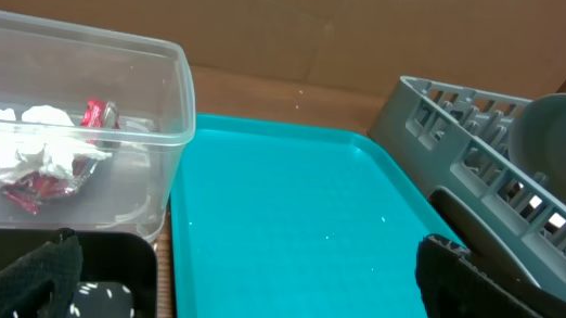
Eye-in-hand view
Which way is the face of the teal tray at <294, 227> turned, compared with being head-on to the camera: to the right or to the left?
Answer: Right
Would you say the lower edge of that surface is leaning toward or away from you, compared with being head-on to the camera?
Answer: Toward
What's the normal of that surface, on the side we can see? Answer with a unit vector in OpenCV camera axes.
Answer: (0.31, -0.78, -0.55)
